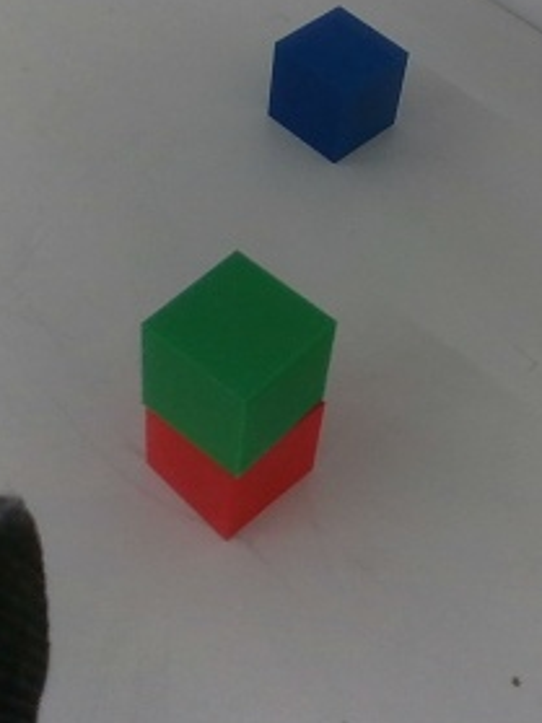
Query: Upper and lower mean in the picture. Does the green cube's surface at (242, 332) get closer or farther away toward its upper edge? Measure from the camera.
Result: farther away
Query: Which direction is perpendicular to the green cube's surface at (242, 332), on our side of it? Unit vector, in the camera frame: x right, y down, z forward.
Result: (0.07, -0.51, -0.86)
